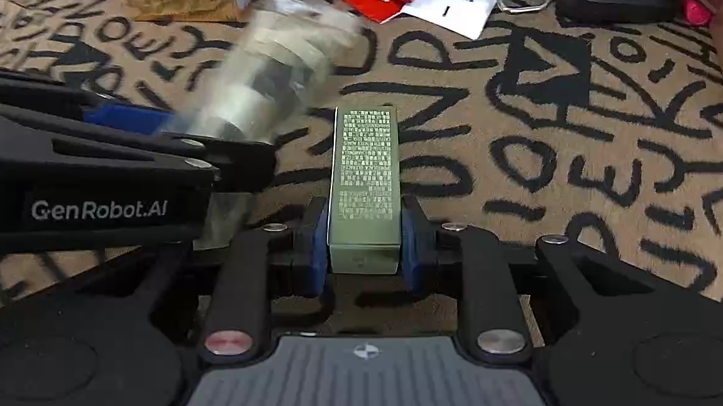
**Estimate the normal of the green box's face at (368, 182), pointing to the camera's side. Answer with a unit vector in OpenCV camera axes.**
[-0.05, -0.57, -0.82]

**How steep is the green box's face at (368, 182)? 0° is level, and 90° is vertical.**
4 degrees

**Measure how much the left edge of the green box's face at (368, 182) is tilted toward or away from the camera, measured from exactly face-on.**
3 degrees away from the camera

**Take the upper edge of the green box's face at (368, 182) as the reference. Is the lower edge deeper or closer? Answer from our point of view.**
Closer

